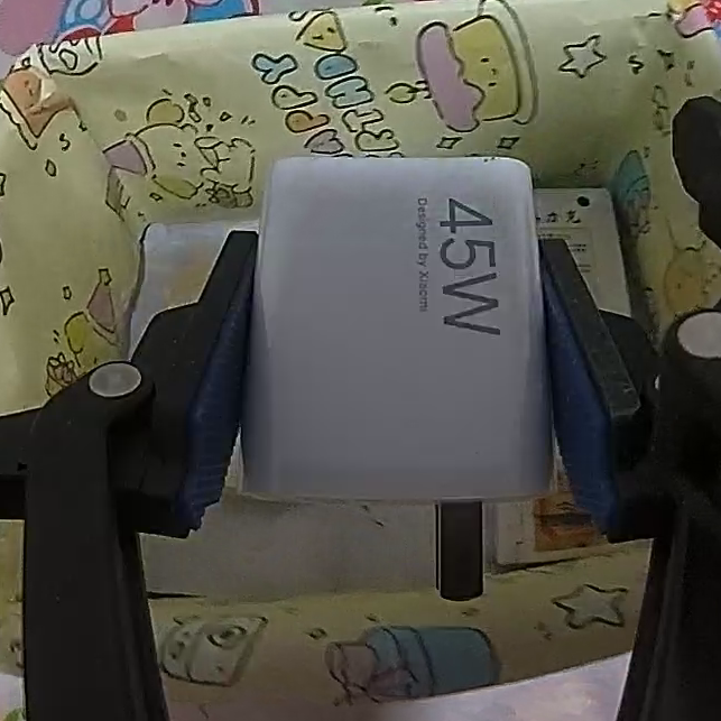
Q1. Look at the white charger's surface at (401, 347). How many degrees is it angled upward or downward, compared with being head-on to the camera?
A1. 14° up

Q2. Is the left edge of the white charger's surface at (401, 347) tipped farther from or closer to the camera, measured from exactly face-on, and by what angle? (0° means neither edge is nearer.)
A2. 0°

